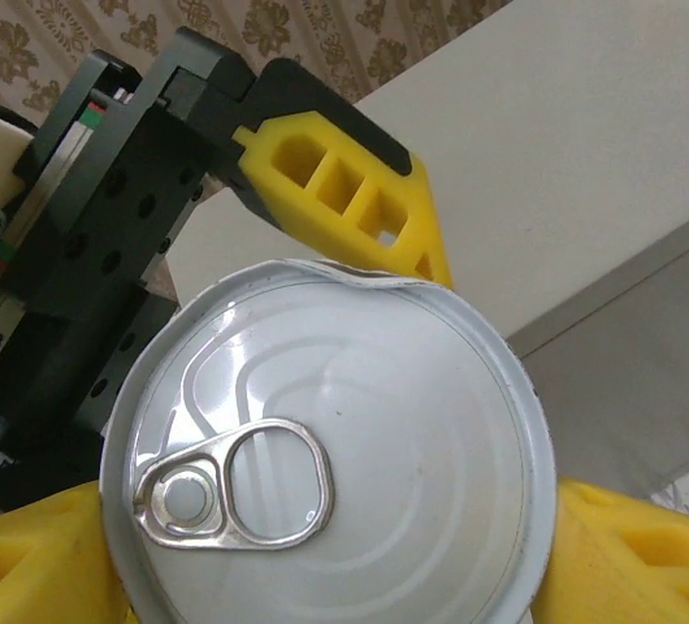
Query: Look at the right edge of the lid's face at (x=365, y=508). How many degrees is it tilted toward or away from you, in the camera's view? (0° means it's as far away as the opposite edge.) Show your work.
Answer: Normal (right, down, forward): x=-0.06, y=-0.23, z=-0.97
Result: 1 degree toward me
